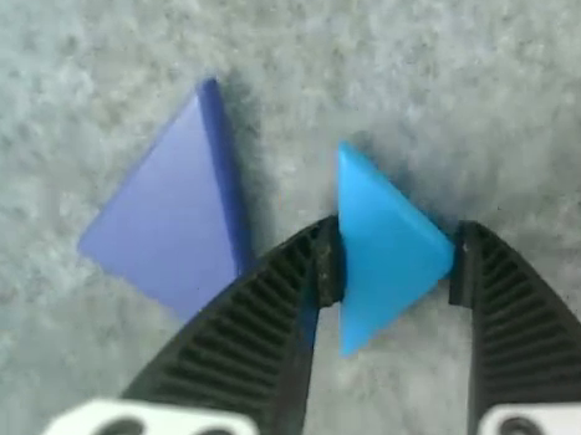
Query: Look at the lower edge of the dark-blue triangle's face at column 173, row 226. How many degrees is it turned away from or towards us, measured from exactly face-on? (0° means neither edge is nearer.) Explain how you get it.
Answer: Normal (right, down, forward): x=-0.24, y=0.44, z=-0.87
Result: 29° away from us.
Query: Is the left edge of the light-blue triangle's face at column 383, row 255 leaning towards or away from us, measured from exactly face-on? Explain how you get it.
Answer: Normal (right, down, forward): x=-0.31, y=0.43, z=-0.85
Result: Away from us.
